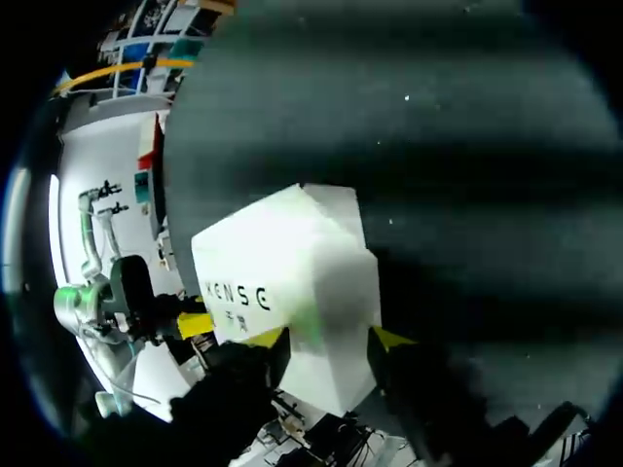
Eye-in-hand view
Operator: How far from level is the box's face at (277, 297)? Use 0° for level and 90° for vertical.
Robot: 4°
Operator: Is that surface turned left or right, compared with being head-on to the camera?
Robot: left
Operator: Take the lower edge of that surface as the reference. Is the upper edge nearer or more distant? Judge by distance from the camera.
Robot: nearer
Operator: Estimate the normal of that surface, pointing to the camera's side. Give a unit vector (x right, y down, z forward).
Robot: (-0.64, 0.13, -0.75)
